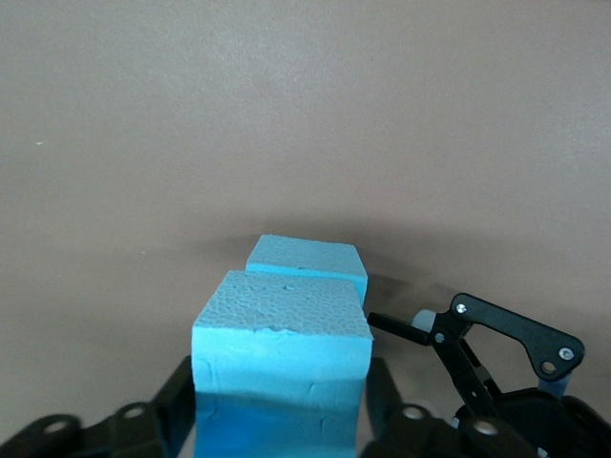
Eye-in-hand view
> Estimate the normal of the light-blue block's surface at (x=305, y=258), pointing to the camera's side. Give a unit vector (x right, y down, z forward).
(0.10, -0.96, -0.24)
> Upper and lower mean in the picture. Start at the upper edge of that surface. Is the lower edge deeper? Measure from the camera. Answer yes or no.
no
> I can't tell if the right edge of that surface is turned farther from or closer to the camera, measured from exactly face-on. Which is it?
farther
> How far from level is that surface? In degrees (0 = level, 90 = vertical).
89 degrees
